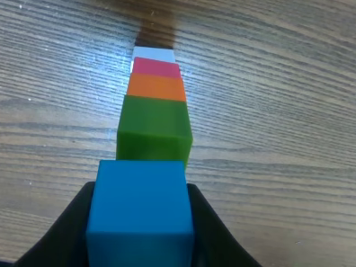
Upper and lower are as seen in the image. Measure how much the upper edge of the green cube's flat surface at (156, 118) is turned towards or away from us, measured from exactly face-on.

away from us by 57°

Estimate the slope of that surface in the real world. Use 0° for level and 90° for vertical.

88°

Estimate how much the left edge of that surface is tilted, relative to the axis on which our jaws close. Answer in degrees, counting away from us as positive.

-4

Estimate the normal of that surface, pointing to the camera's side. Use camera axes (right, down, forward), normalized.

x=0.16, y=-0.81, z=-0.57

